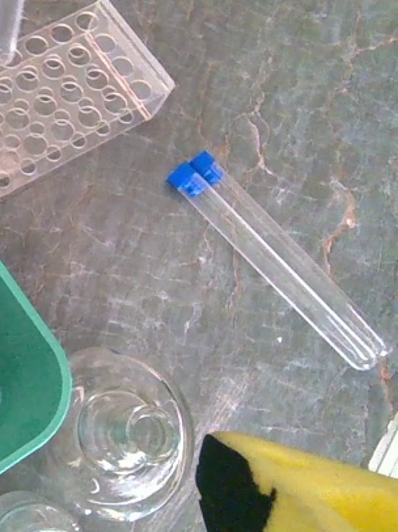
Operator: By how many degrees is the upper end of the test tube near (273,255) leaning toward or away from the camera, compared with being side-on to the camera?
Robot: toward by 6 degrees
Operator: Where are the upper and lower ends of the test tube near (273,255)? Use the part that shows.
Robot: (183,162) and (379,362)
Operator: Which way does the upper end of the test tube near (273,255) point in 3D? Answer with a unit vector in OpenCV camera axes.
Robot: (-0.65, -0.76, -0.04)
